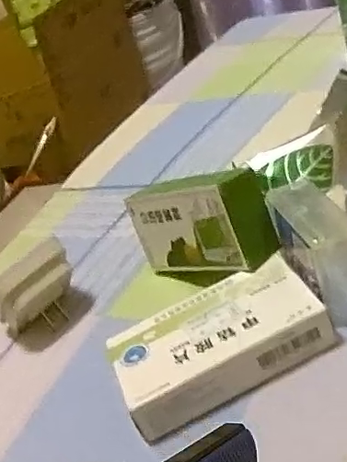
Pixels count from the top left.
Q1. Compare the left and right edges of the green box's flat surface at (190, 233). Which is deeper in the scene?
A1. Left

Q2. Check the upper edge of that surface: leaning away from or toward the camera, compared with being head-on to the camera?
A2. Toward

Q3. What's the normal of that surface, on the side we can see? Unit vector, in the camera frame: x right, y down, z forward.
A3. x=-0.74, y=0.43, z=-0.52

